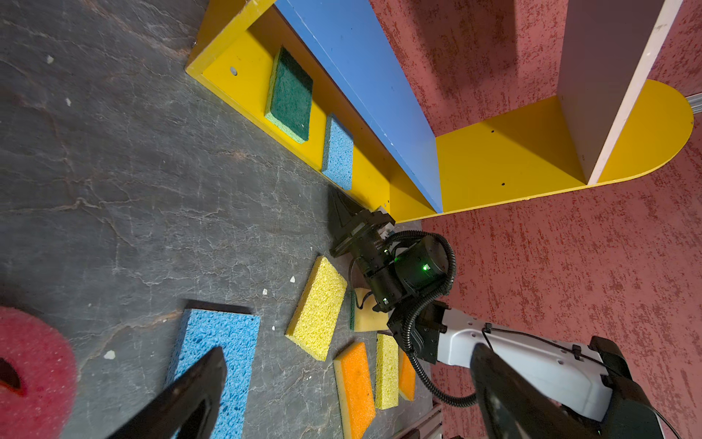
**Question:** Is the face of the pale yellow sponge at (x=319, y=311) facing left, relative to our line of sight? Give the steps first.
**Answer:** Normal (right, down, forward): x=0.83, y=-0.19, z=-0.53
Result: no

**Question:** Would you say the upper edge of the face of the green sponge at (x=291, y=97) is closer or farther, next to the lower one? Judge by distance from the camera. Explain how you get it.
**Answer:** Normal (right, down, forward): x=0.83, y=-0.16, z=-0.54
Result: farther

